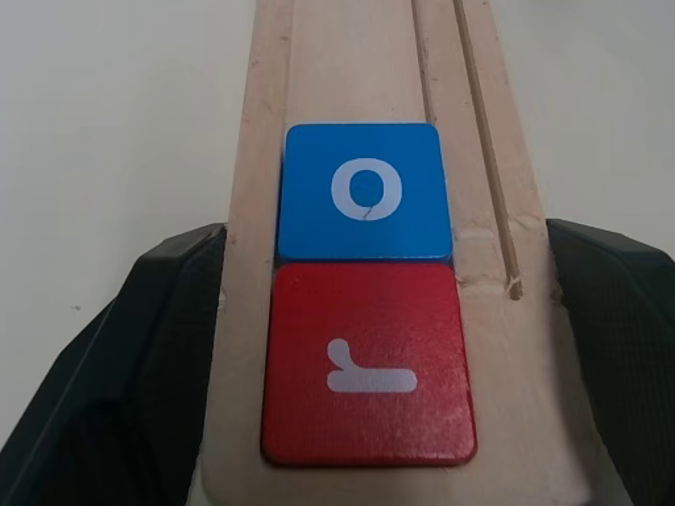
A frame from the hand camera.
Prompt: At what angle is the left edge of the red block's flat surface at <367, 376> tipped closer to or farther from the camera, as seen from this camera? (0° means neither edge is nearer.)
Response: 4 degrees closer

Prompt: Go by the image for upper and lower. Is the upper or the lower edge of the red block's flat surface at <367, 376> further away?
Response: upper

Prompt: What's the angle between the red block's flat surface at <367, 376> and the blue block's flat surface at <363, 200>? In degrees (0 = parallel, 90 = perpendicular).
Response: 2 degrees

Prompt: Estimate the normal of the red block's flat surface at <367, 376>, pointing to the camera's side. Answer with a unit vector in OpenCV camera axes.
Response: [0.01, -0.47, -0.88]

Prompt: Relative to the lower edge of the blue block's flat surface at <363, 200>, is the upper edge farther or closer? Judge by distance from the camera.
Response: farther

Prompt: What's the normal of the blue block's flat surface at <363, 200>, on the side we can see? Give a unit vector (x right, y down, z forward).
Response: [-0.01, -0.45, -0.89]

